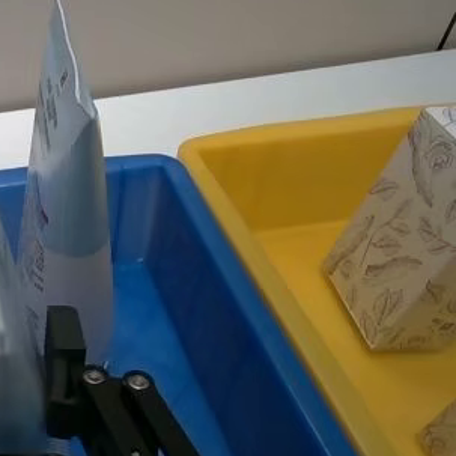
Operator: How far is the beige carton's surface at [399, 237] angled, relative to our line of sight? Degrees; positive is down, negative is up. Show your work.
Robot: Normal (right, down, forward): (-0.91, -0.04, -0.42)
Result: -3
